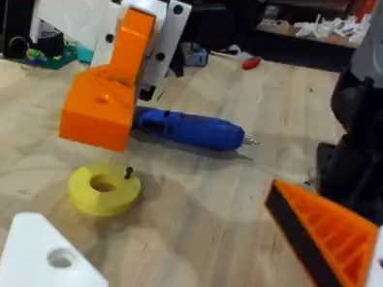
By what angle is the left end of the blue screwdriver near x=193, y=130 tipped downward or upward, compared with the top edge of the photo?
Up by 12 degrees
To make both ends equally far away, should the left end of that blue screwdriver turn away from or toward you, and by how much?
Turn it toward me by 6 degrees
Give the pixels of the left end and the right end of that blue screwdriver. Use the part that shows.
x=133, y=117 and x=258, y=144
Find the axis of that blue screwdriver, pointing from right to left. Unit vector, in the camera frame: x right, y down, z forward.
x=-0.97, y=-0.23, z=0.11
